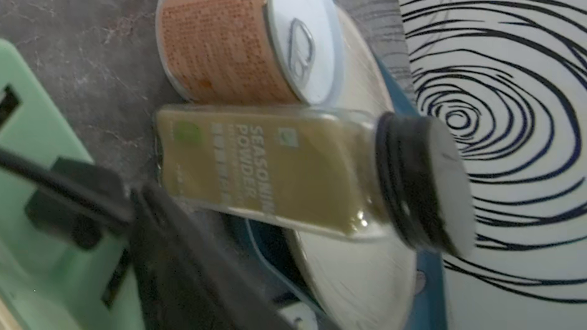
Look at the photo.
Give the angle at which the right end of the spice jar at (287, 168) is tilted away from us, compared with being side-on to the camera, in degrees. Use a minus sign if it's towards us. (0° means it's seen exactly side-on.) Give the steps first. Ends: right (471, 193); left (155, 150)
Axis, left to right (right, down, forward): [0.94, 0.00, -0.35]
Result: -22
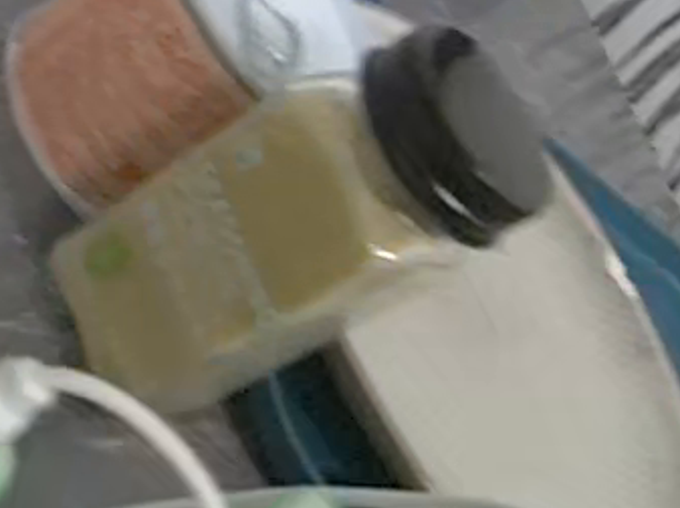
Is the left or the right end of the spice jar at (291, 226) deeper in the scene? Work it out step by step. Ends: left (82, 354); right (517, 89)
Axis, right to left (right, down, forward): [-0.79, 0.46, 0.41]
Result: the left end
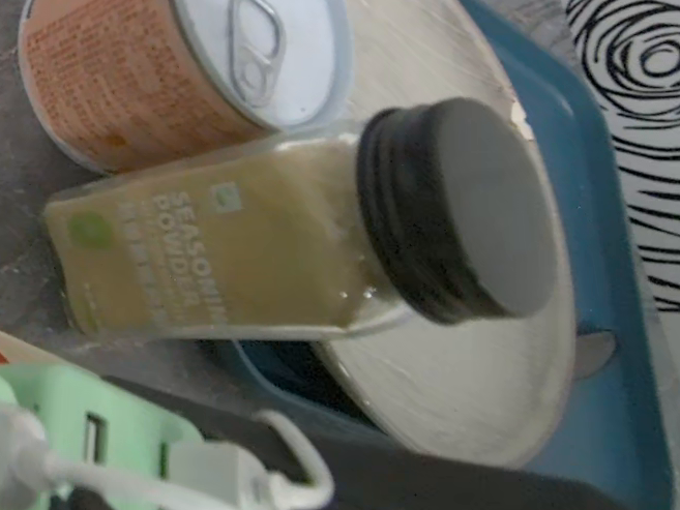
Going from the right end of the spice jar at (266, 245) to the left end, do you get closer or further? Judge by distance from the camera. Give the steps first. Ends: left (57, 276); right (550, 202)
Axis, right to left (right, down, forward): [-0.89, 0.19, 0.42]
Result: further
